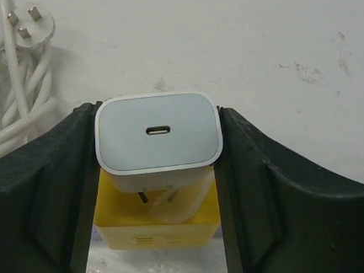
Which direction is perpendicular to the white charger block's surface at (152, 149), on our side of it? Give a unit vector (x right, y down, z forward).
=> (0.07, -0.21, -0.98)
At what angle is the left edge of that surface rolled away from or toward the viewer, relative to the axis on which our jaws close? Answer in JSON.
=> {"direction": "toward", "degrees": 1}
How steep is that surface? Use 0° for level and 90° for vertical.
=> 10 degrees
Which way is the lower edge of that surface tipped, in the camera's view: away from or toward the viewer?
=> Toward
